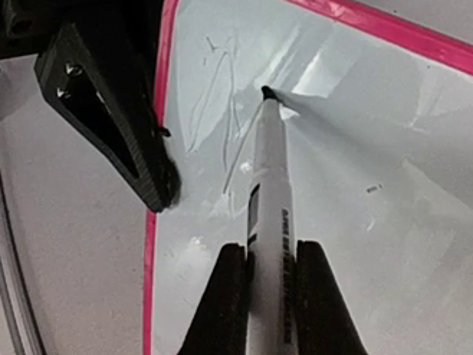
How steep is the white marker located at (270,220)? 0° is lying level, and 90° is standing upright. 26 degrees
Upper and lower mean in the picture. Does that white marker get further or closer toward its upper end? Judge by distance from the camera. further
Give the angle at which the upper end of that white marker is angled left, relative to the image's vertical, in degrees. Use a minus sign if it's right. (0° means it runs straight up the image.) 0
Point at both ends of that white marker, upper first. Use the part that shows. (270,86) and (270,354)
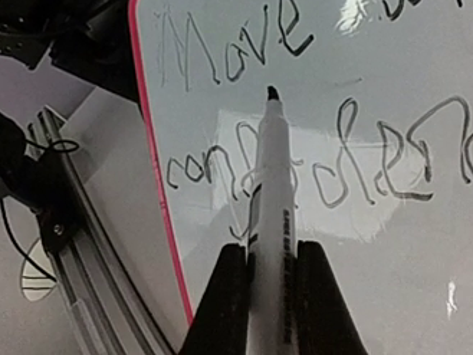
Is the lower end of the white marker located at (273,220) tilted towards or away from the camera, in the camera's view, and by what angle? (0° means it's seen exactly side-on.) 42 degrees towards the camera
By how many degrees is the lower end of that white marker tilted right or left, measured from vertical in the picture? 1 degree left
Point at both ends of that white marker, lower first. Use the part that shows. (271,354) and (275,87)
